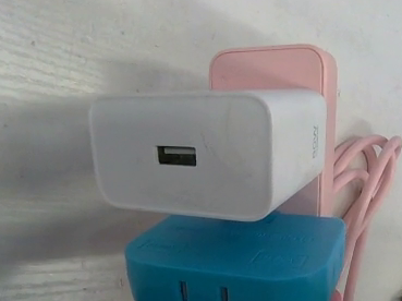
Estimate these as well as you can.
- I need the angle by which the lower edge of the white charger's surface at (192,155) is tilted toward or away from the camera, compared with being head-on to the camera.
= away from the camera by 10 degrees
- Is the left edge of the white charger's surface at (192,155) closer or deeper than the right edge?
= deeper
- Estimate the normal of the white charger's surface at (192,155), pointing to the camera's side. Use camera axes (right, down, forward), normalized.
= x=-0.42, y=0.14, z=-0.90
